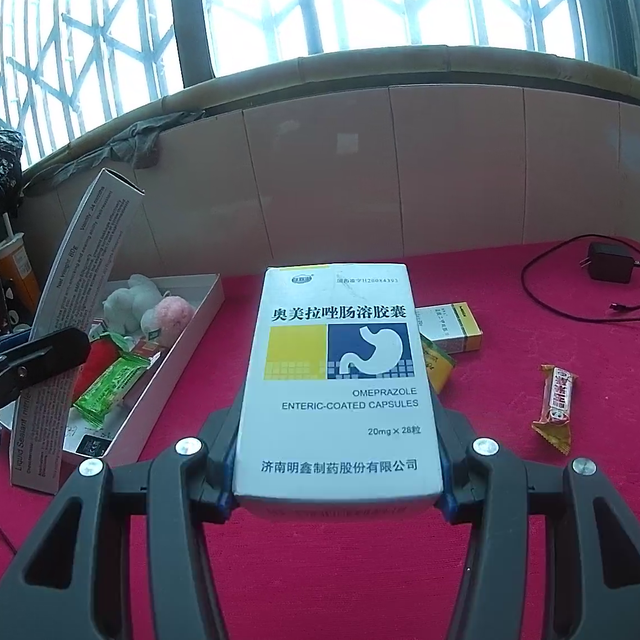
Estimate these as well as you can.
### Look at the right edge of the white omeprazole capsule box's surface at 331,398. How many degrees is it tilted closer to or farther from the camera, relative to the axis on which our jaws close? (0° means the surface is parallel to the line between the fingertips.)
closer by 3°

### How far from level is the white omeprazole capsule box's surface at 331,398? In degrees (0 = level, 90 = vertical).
17°

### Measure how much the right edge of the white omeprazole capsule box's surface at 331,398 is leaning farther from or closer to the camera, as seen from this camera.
closer by 4°

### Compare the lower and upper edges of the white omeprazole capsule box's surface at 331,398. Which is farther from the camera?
upper

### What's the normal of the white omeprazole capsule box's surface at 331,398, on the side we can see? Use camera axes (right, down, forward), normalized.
x=-0.09, y=-0.61, z=-0.79

